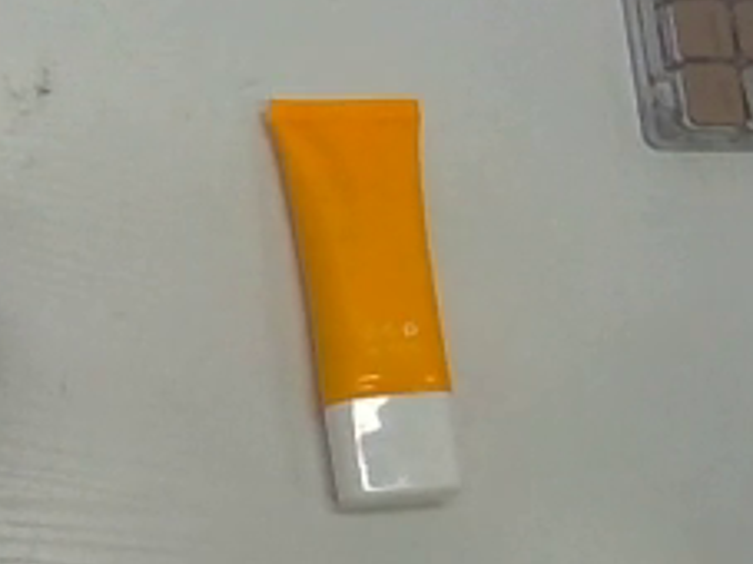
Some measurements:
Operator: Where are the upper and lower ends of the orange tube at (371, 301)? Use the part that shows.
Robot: (337, 86) and (402, 508)
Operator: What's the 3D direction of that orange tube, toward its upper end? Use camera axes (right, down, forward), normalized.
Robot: (-0.16, -0.92, 0.36)
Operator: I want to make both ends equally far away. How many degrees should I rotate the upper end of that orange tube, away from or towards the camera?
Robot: turn it towards the camera by 21°
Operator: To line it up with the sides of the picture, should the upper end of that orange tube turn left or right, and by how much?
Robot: turn it right by 9°
